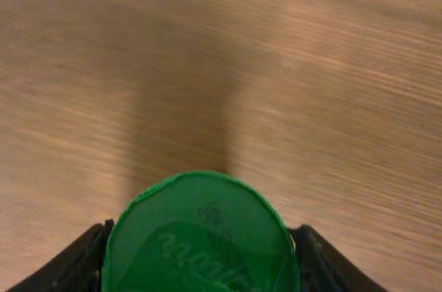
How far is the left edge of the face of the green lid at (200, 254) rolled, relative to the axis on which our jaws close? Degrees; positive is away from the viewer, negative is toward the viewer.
-5
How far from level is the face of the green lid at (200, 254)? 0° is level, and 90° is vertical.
25 deg
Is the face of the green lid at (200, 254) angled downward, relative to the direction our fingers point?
no
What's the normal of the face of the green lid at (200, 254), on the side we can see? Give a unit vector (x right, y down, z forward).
x=0.17, y=-0.35, z=-0.92
